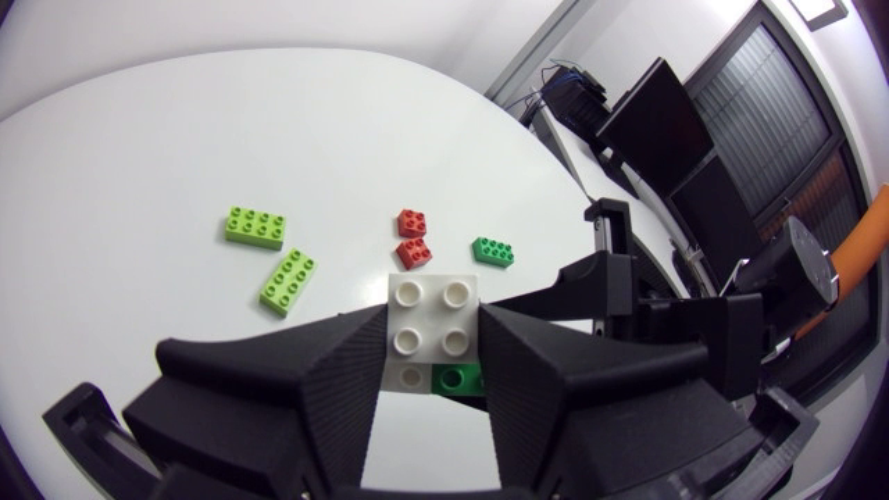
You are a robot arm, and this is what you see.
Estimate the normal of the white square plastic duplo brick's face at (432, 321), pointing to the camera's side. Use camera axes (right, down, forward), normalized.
[0.04, -0.16, -0.99]
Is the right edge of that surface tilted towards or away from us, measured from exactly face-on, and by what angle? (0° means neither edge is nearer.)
0°.
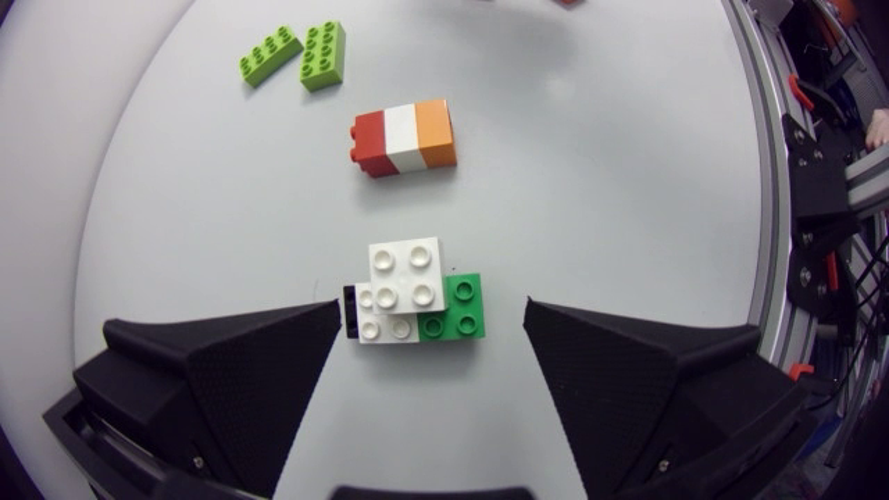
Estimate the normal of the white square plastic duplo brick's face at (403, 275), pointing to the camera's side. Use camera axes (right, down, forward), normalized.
[-0.11, -0.15, -0.98]
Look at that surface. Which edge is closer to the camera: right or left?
The right edge.
